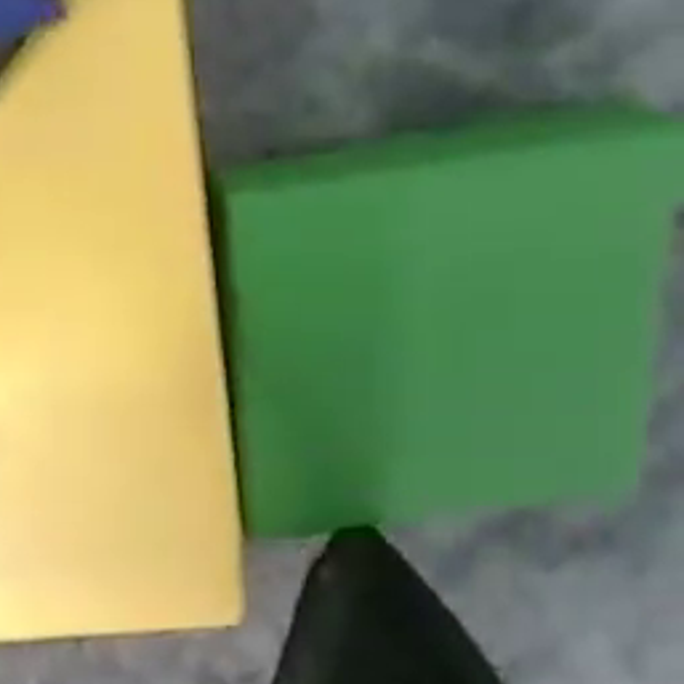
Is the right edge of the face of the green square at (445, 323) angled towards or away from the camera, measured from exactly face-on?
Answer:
away from the camera
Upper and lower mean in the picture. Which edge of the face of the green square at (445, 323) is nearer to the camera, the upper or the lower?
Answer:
the upper edge
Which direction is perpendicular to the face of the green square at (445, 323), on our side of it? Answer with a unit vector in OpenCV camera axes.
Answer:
[0.24, 0.51, -0.83]
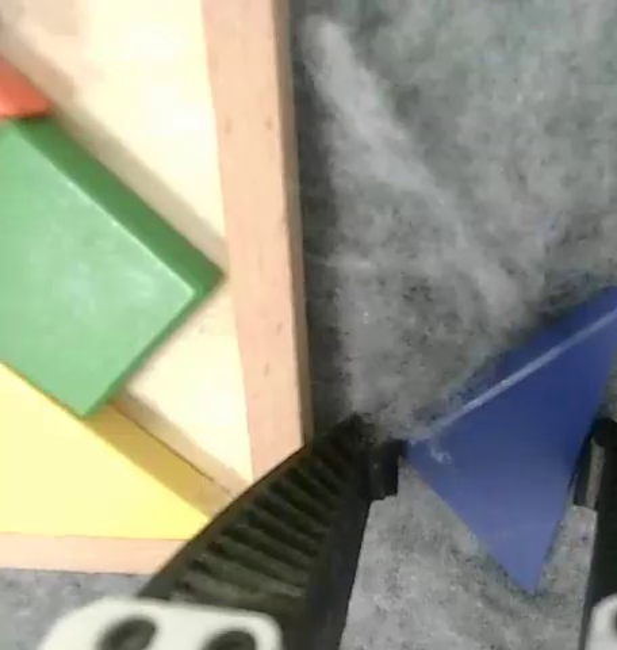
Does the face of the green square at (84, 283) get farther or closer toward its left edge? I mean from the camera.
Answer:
farther
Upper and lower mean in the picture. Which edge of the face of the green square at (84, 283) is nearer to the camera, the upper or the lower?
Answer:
the upper edge
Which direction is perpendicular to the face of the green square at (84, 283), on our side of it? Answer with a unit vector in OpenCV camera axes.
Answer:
[-0.17, 0.41, -0.90]
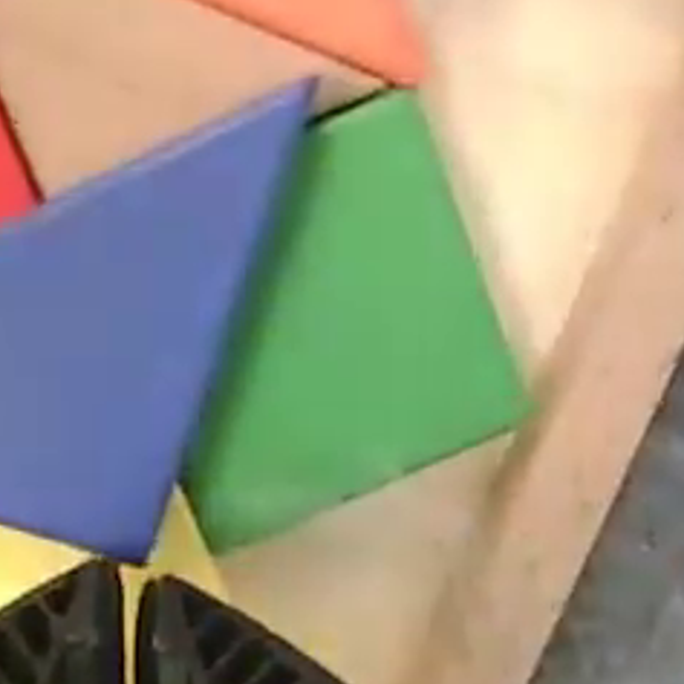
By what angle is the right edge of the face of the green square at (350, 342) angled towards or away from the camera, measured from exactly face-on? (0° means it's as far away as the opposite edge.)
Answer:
10 degrees away from the camera
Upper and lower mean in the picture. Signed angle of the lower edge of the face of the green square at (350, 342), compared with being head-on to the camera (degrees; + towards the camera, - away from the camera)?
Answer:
-6
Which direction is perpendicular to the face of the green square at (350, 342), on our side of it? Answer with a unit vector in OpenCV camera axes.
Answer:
[0.17, 0.10, -0.98]
